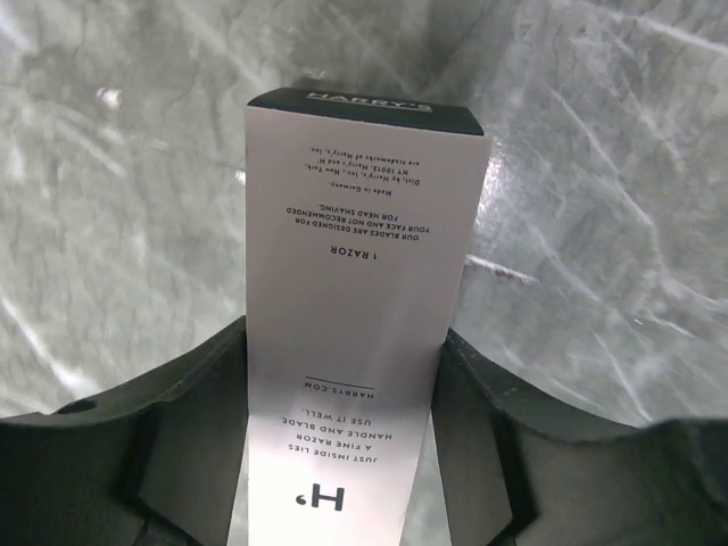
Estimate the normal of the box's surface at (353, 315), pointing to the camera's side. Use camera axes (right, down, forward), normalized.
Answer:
(-0.07, 0.40, -0.92)
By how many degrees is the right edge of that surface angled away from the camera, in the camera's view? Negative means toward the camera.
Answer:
-6
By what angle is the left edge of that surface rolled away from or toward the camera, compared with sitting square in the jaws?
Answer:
Away from the camera by 3°.
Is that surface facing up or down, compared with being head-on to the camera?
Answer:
Down.
